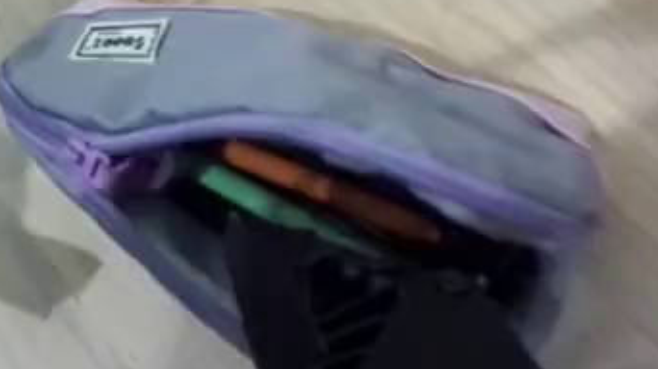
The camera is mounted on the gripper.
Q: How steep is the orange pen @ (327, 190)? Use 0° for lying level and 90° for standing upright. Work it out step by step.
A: Ends: right (440, 238); left (224, 147)
Axis, left to right (right, down, forward): [0.91, 0.41, 0.04]
Up: [-0.31, 0.15, -0.94]
Result: 15 degrees.
